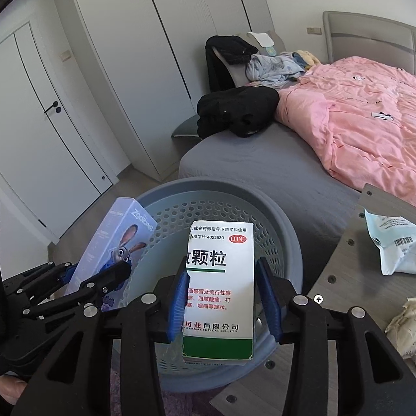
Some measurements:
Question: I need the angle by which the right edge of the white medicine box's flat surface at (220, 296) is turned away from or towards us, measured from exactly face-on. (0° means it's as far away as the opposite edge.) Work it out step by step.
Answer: Normal (right, down, forward): x=-0.11, y=-0.56, z=-0.82
Result: Towards by 4 degrees

